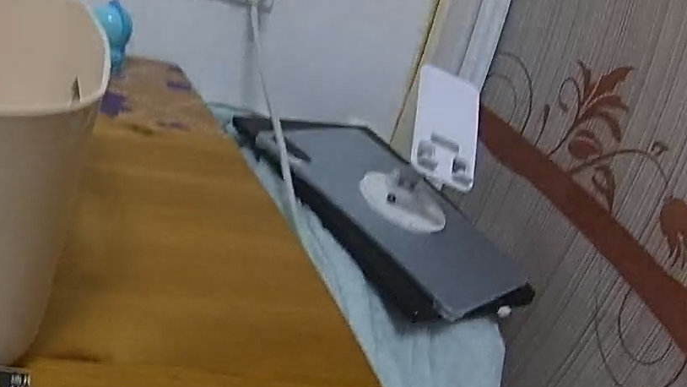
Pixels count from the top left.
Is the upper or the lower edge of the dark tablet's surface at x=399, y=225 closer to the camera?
lower
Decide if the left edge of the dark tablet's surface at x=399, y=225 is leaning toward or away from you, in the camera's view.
toward
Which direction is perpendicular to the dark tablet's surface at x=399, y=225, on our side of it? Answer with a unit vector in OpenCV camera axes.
[0.38, -0.82, -0.42]
